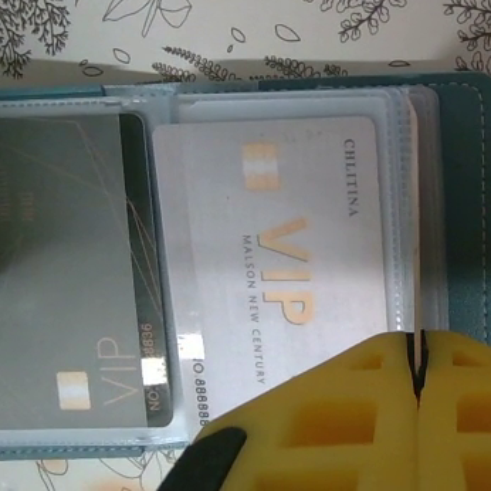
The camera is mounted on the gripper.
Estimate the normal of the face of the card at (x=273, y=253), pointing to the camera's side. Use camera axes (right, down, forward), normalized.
(-0.42, 0.31, -0.85)
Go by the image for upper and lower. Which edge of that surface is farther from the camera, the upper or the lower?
the lower edge
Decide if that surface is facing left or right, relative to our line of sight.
left
